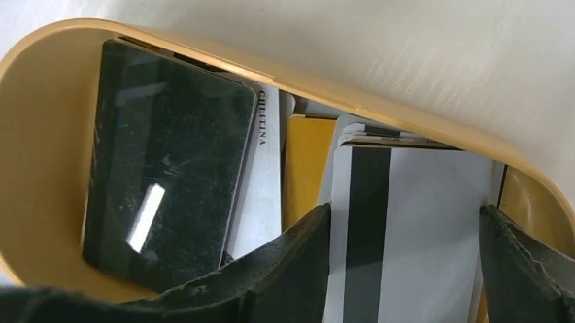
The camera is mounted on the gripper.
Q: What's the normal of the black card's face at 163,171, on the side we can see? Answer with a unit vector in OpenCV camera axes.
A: x=-0.39, y=0.22, z=-0.89
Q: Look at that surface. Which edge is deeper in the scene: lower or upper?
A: Lower.
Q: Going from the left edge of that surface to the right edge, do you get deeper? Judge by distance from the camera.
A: No.
